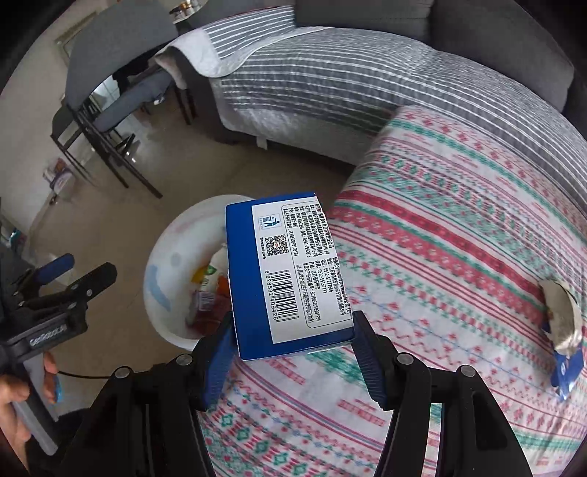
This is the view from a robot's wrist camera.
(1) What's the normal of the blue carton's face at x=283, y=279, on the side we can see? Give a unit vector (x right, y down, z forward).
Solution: x=-0.03, y=-0.49, z=-0.87
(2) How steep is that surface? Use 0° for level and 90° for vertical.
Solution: 8°
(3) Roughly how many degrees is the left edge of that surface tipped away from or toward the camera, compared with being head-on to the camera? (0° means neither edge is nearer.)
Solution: 4° away from the camera
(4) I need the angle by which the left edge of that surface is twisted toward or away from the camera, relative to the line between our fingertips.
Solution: 2° away from the camera
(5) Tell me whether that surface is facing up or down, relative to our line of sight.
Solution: up
